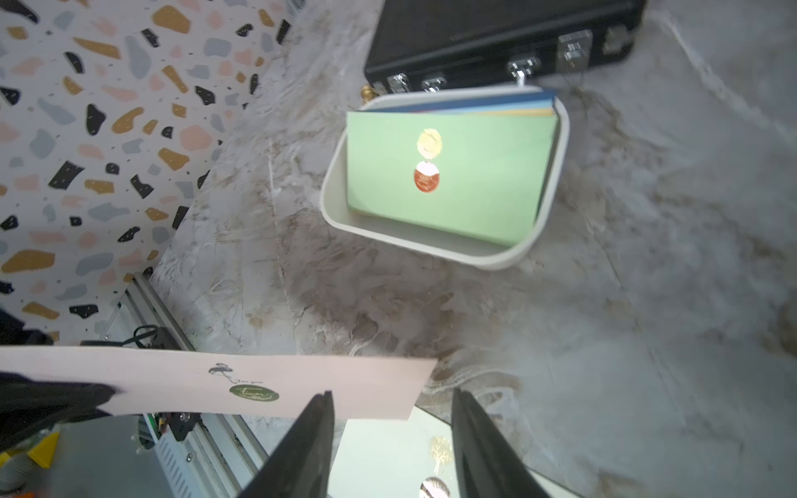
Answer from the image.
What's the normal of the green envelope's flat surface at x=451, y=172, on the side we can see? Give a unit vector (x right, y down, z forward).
x=-0.51, y=0.29, z=-0.81
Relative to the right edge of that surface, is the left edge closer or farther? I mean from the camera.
Farther
